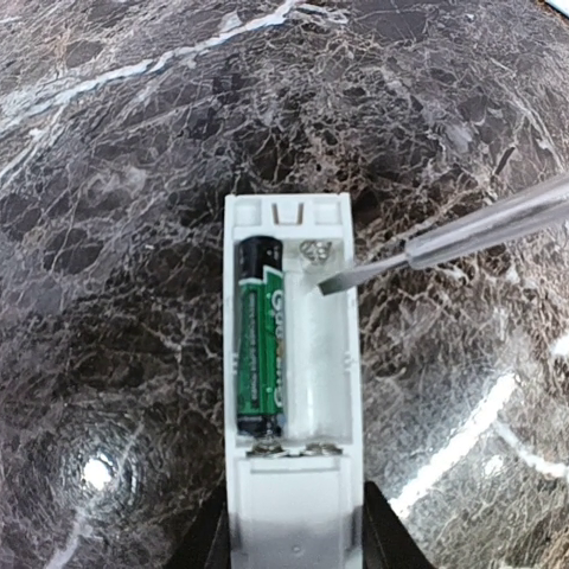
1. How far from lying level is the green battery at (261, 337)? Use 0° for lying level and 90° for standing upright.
5 degrees
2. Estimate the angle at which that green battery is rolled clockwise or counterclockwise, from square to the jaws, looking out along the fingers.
Clockwise by 1 degree
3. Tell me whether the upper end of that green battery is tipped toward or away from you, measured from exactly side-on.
Away from me
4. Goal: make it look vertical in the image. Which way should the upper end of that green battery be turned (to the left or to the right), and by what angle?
Turn it to the left by 1 degree
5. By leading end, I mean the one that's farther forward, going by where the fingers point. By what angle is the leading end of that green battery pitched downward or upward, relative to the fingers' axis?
Upward by 47 degrees
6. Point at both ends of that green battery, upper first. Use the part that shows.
(263, 236) and (261, 438)
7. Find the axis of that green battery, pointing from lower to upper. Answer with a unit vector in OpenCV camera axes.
x=0.00, y=-0.95, z=0.32
